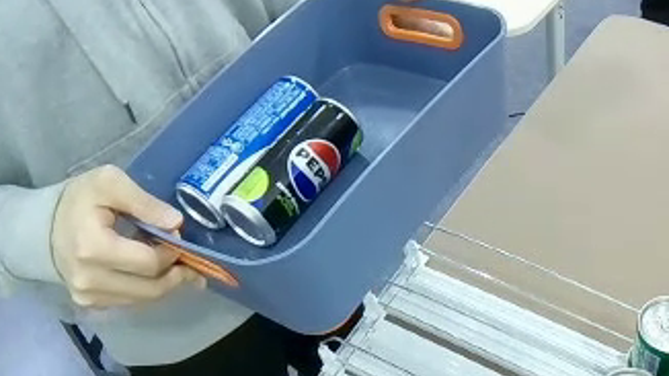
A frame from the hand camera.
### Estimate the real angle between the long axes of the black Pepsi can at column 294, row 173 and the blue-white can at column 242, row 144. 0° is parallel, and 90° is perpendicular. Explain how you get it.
Ends: upper column 352, row 114; lower column 238, row 233
Axis, lower to upper (right, down, forward): [0.61, -0.67, 0.43]
Other ends: upper column 305, row 81; lower column 183, row 209
Other axis, lower to upper: [0.61, -0.69, 0.39]
Result: 3°

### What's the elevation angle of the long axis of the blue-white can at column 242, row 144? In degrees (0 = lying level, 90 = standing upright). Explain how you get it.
Ends: upper column 305, row 81; lower column 183, row 209
Axis, lower to upper (right, down, forward): [0.61, -0.69, 0.39]
Up: [-0.24, -0.68, -0.69]
Result: 4°

